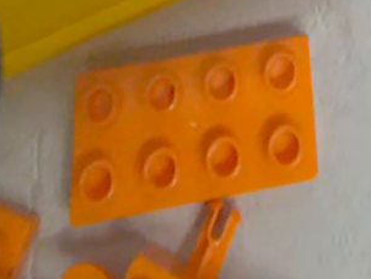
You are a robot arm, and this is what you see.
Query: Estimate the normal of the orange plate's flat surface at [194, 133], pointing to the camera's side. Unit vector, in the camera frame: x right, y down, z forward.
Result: [-0.15, 0.05, -0.99]
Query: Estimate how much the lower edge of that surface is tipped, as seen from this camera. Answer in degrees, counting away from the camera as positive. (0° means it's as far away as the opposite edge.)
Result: 3
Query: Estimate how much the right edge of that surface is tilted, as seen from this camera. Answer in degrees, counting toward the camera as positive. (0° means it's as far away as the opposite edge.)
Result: 8
